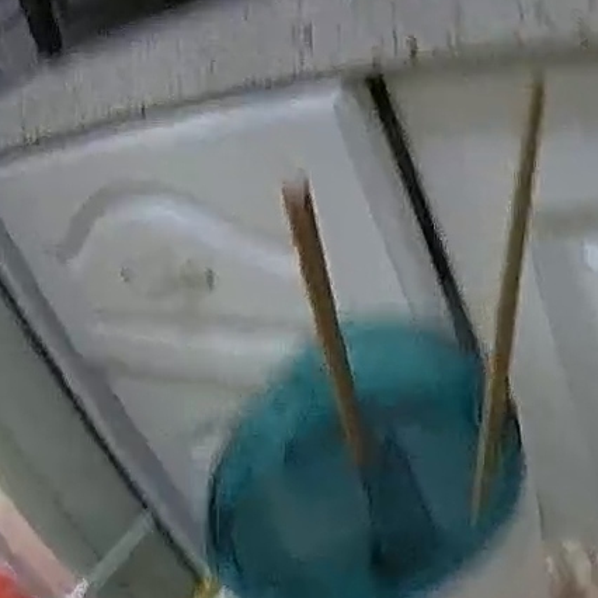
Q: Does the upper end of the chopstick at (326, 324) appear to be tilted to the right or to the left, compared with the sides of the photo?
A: Left.
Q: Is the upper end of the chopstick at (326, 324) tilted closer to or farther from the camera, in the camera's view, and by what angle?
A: Closer by 5°.
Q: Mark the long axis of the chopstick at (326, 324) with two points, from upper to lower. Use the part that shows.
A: (293, 180) and (363, 468)
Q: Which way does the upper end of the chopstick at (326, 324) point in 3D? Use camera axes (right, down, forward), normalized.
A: x=-0.24, y=-0.97, z=-0.06
